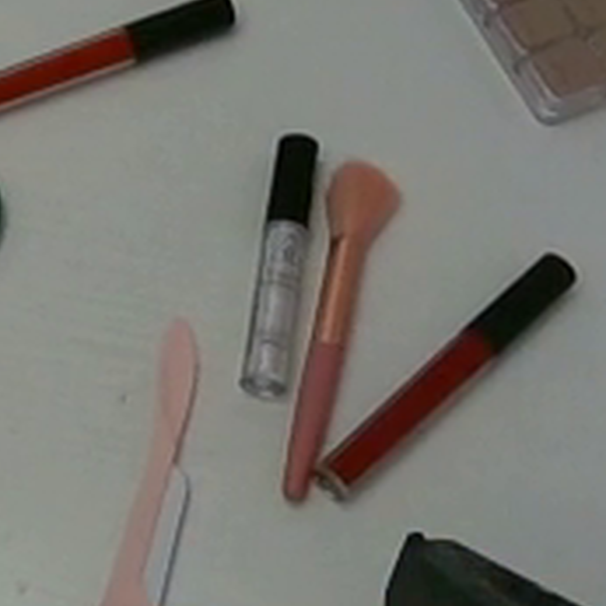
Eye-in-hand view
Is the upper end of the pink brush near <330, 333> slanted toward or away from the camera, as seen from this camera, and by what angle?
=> away from the camera by 26 degrees
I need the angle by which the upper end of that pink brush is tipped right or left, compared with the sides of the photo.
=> right by 12 degrees
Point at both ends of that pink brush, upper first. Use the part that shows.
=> <367, 163> and <293, 500>
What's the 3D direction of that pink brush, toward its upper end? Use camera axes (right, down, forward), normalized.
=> (0.19, -0.88, 0.44)
